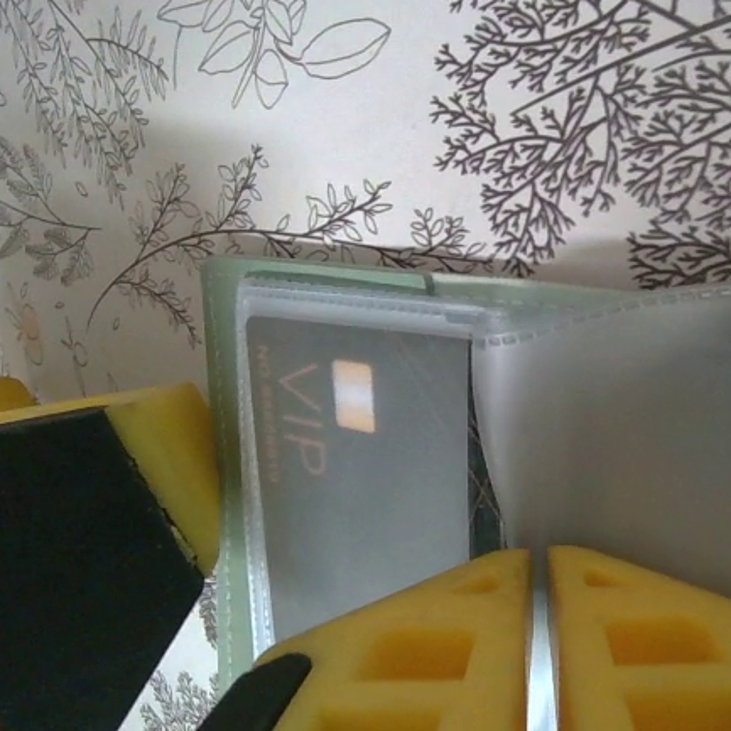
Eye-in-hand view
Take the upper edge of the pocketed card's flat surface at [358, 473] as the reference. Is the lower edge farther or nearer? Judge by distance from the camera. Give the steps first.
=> Normal (right, down, forward): [-0.69, 0.20, -0.69]
Result: Farther.
